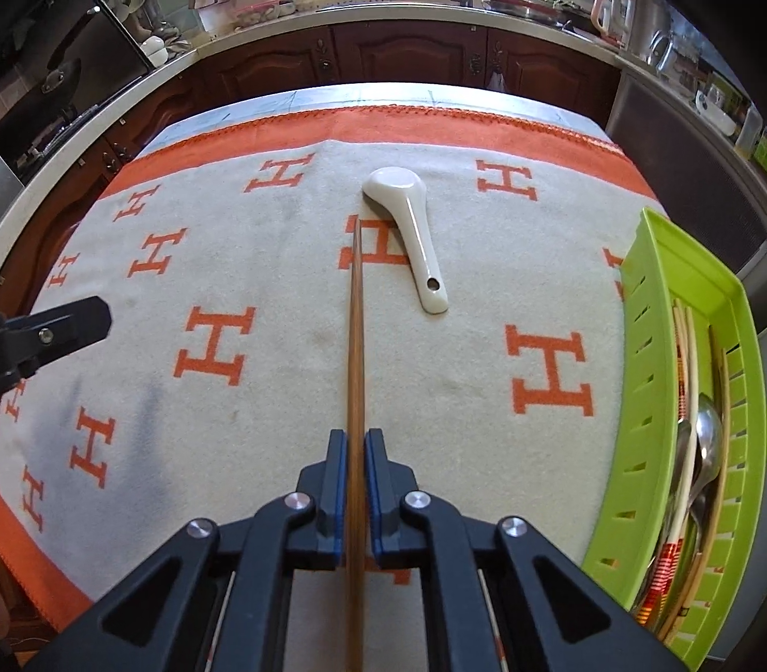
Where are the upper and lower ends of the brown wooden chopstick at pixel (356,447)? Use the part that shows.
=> (356,216) and (355,671)
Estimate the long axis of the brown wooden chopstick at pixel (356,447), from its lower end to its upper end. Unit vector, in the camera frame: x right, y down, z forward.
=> [-0.03, -0.89, 0.45]
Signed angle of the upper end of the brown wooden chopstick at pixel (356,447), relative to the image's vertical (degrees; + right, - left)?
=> 0
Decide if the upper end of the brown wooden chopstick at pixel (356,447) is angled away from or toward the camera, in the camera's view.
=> Away
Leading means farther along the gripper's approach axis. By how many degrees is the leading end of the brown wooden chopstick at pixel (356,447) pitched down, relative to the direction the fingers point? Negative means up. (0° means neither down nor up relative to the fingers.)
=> -52
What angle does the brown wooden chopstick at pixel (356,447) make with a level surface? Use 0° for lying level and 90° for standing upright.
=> 0°
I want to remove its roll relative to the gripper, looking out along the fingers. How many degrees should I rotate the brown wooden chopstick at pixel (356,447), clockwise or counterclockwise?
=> 0°
